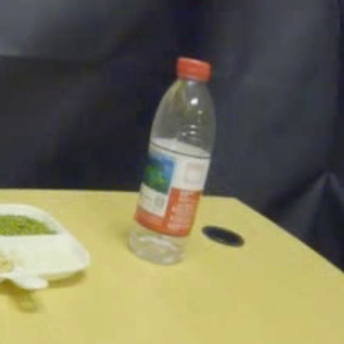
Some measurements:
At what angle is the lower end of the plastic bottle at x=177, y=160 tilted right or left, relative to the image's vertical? Left by 12 degrees.
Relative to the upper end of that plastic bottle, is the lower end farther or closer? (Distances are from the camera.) Farther.
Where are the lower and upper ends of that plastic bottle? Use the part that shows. x=150, y=261 and x=193, y=59
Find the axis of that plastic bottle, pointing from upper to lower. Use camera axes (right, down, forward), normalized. [-0.24, 0.96, 0.16]
